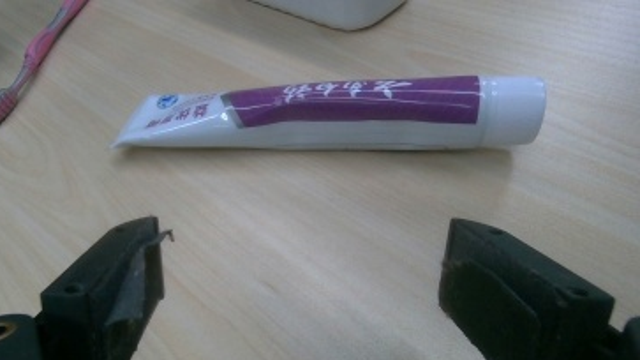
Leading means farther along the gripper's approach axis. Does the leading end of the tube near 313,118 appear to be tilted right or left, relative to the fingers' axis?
left
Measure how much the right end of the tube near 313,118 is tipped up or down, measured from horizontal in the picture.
up by 2°
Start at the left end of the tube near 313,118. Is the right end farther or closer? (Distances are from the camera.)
closer
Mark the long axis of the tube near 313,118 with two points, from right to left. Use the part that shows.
544,111 and 111,125
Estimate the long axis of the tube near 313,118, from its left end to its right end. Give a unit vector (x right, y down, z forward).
x=0.98, y=0.02, z=-0.18
